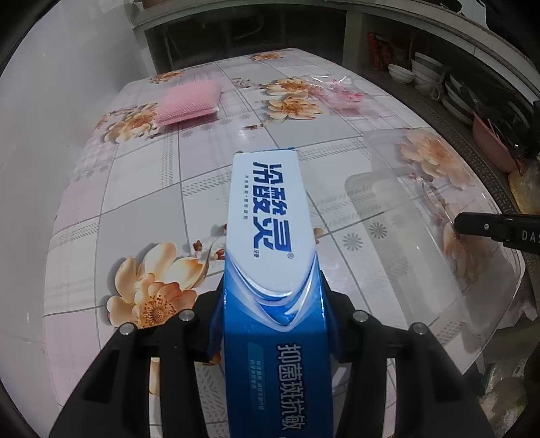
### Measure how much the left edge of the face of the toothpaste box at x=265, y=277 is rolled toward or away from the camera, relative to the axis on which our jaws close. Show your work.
Normal (right, down, forward): (-0.01, -0.54, -0.84)
Line between the fingertips: (1.00, 0.01, 0.01)
Result: 2° away

